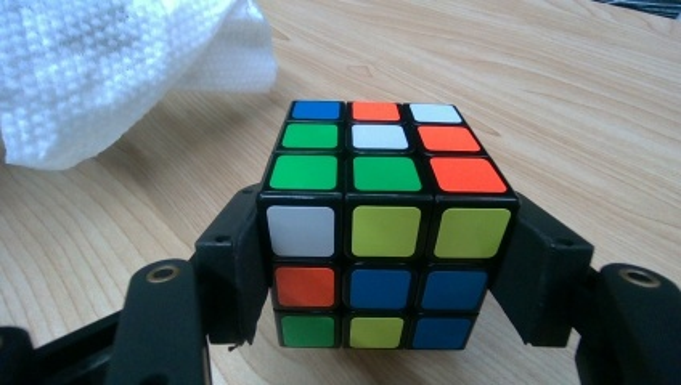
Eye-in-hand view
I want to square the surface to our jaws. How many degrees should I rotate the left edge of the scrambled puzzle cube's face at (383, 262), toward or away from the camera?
0°.
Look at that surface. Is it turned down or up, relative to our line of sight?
Down.
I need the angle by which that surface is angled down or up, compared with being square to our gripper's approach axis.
17° down.
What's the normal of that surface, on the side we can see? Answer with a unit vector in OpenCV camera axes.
[0.00, 0.58, -0.82]
